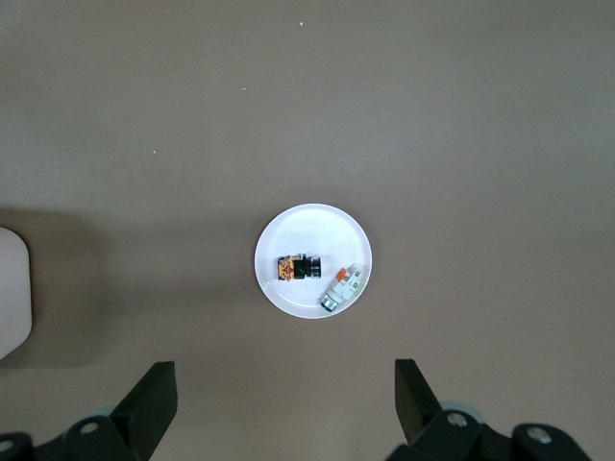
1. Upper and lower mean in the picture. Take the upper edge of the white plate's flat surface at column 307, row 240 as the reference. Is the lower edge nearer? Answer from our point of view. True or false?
false
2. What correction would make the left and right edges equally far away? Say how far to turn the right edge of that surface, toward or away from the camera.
turn it 4° toward the camera
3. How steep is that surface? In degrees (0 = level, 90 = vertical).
1°
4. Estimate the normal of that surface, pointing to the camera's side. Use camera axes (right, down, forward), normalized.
(0.07, 0.13, -0.99)
